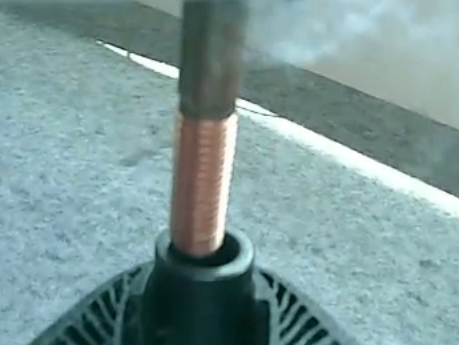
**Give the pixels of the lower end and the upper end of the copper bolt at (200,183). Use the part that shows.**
(193,256) and (207,111)

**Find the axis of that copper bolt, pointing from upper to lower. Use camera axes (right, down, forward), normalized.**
[-0.10, 0.92, 0.37]

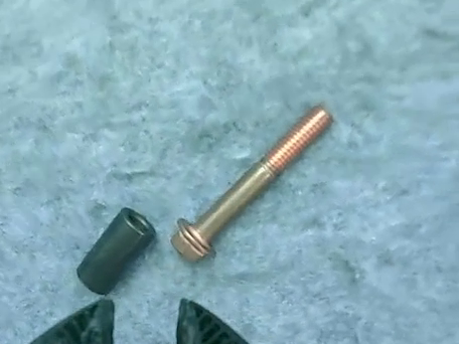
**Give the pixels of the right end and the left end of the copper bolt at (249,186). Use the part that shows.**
(326,110) and (179,254)

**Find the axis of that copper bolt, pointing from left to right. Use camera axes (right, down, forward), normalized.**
[0.70, -0.71, -0.03]

